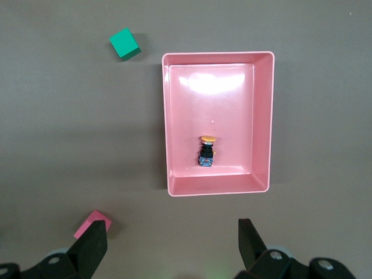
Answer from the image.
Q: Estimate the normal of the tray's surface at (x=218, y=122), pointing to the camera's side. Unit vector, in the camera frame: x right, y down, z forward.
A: (0.03, 0.20, -0.98)
